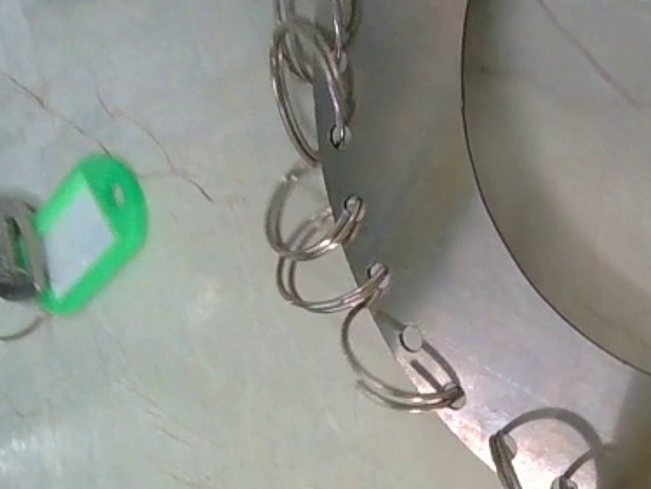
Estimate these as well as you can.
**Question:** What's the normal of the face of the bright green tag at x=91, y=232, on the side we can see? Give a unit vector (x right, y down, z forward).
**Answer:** [-0.65, 0.12, -0.75]

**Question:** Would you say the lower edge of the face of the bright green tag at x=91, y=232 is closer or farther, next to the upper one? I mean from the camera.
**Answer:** farther

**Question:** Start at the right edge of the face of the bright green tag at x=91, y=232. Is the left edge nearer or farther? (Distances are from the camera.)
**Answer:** farther

